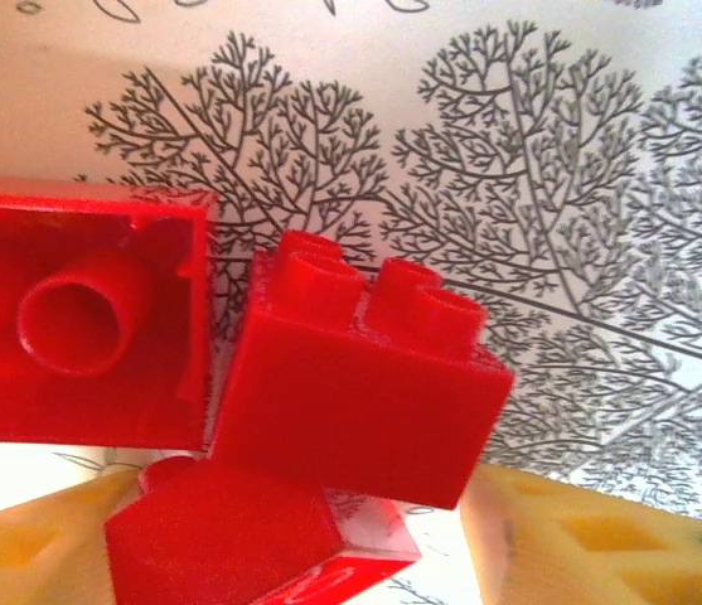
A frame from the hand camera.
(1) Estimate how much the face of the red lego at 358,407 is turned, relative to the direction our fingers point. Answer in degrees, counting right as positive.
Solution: 4
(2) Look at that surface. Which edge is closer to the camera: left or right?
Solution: The left edge
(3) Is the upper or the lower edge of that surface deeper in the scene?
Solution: The lower edge
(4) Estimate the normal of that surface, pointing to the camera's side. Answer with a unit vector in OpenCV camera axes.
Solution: [0.17, 0.31, -0.94]
